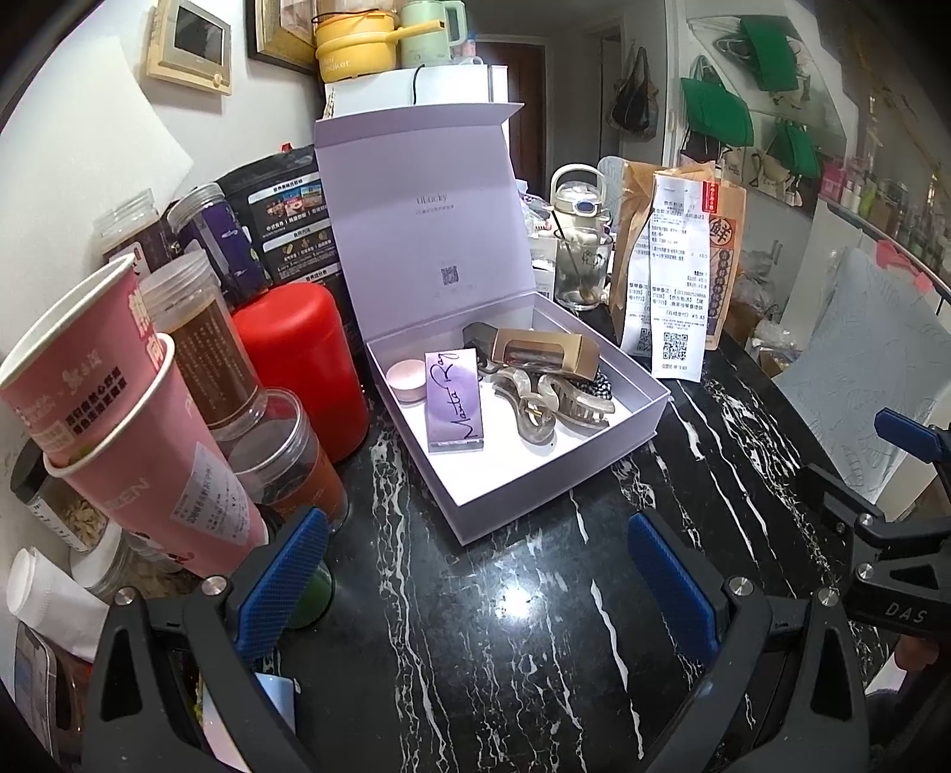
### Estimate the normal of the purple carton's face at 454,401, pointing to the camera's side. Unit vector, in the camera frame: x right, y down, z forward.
(0.00, -0.33, -0.94)

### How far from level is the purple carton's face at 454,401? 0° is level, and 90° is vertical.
30 degrees

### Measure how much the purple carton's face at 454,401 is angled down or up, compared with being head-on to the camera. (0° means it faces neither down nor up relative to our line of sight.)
up by 17 degrees

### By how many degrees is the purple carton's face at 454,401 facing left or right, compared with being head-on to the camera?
left by 4 degrees

